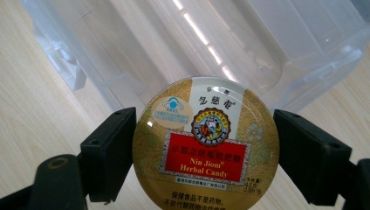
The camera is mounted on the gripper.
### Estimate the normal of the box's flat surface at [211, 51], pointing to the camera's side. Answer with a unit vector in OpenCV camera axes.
x=0.03, y=-0.01, z=-1.00

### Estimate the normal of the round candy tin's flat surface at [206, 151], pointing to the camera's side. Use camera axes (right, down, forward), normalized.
x=-0.01, y=0.03, z=-1.00

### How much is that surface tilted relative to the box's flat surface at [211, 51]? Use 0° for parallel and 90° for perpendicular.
3 degrees.

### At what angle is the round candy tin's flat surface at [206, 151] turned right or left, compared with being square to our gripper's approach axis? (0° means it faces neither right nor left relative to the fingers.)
Left by 1 degree.

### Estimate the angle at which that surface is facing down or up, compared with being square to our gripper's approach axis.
Up by 16 degrees.

